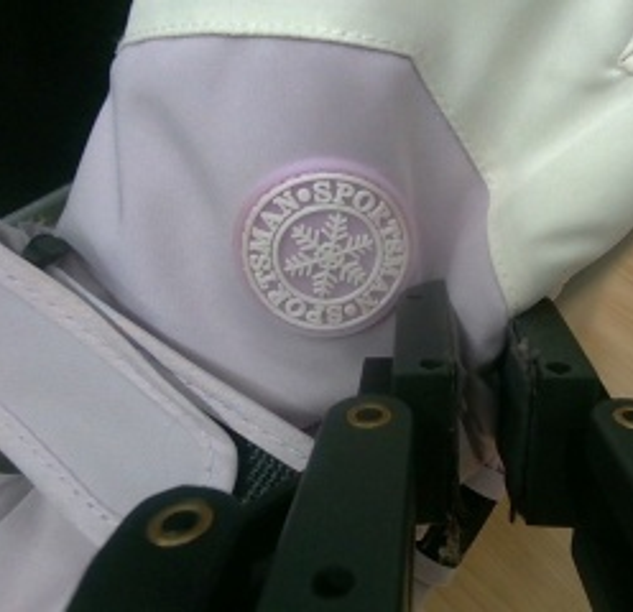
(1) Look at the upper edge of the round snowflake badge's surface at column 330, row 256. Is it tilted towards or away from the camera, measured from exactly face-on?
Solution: towards
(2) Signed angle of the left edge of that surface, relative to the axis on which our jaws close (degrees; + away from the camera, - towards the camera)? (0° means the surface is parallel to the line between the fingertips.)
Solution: -7
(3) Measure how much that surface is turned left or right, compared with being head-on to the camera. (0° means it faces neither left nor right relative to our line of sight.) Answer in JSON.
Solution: {"direction": "left", "degrees": 1}
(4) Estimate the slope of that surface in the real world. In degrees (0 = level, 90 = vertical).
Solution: 60°
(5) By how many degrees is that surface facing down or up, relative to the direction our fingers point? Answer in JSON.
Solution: {"direction": "down", "degrees": 8}
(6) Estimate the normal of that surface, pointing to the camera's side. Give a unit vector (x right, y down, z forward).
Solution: [-0.03, 0.43, -0.90]
